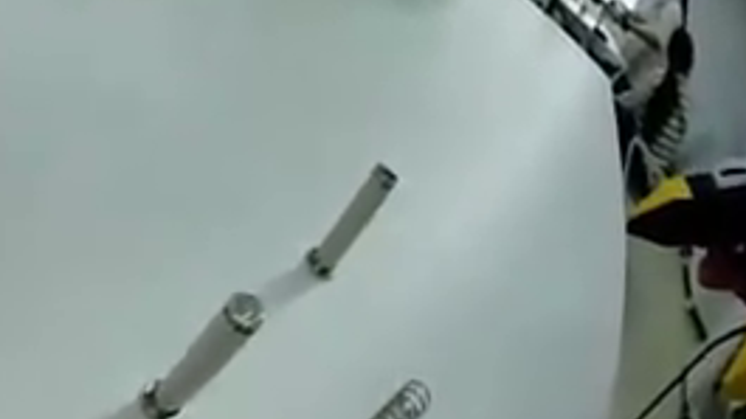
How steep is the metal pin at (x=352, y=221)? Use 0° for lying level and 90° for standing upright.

89°

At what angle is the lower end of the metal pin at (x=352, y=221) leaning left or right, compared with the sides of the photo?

Left by 37°

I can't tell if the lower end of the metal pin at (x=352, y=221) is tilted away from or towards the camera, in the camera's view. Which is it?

Away

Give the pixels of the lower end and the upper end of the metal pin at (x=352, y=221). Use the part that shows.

(x=313, y=271) and (x=389, y=169)

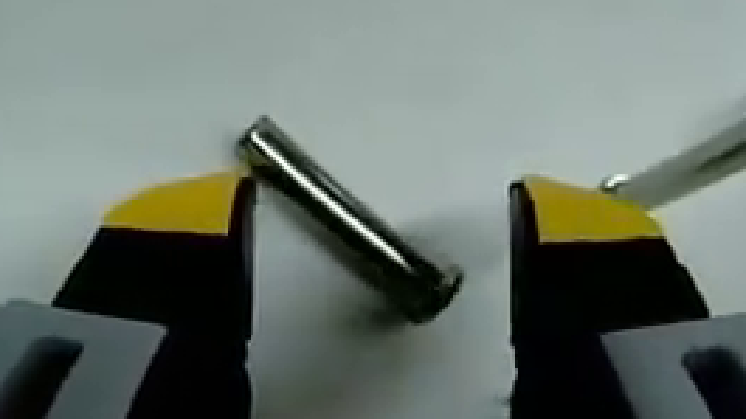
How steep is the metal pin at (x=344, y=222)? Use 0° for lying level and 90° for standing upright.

2°

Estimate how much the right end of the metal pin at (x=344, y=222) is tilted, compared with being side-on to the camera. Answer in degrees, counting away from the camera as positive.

3

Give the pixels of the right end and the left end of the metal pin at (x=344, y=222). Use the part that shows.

(x=444, y=310) and (x=250, y=127)

